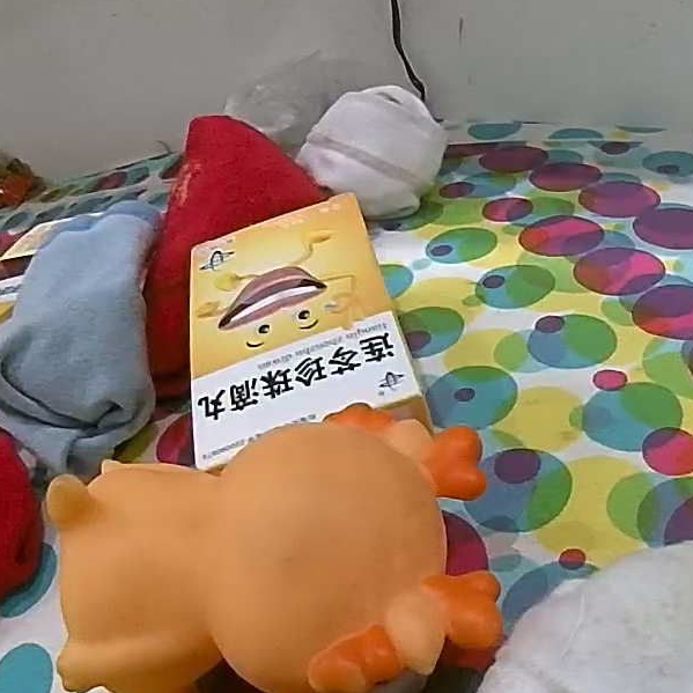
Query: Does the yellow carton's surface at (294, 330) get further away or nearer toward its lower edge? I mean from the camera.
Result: nearer
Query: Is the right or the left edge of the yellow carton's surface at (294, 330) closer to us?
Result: the right edge
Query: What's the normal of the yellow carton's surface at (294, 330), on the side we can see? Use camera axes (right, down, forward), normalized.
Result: [-0.23, -0.71, -0.66]
